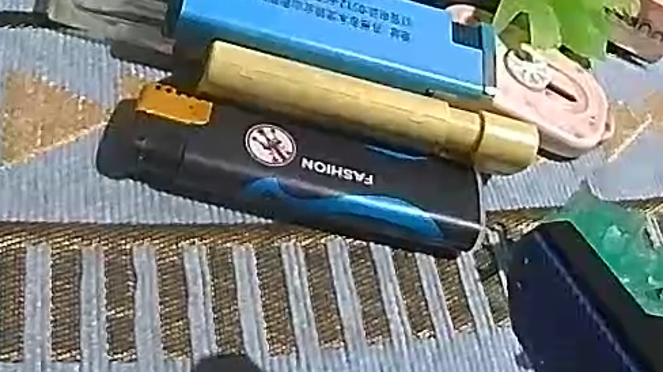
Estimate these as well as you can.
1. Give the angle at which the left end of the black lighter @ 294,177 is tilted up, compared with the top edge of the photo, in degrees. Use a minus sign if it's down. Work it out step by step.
Ends: left 103,126; right 485,222
Result: 14
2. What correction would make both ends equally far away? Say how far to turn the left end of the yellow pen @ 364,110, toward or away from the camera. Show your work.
Ends: left 189,62; right 539,156
Axis, right to left (right, down, forward): (-0.94, -0.25, -0.22)
Result: Turn it 14° away from the camera
